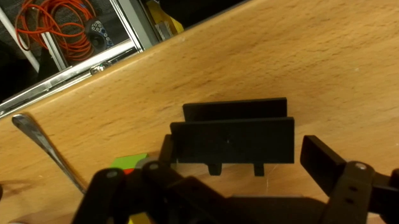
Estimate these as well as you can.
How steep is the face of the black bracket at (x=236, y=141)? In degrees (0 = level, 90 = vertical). 6 degrees
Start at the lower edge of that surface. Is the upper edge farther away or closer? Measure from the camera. closer
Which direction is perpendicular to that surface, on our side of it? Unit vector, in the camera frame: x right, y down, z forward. (-0.16, 0.36, -0.92)
